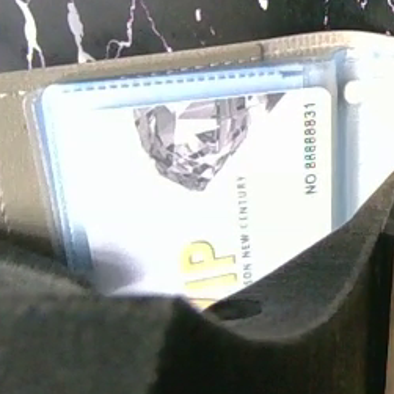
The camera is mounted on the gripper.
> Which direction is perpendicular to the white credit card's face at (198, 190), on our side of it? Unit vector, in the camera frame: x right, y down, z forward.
[0.22, 0.45, -0.87]
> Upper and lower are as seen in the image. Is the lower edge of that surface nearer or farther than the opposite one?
farther
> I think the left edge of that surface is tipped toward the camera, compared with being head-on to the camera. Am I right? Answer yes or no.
yes
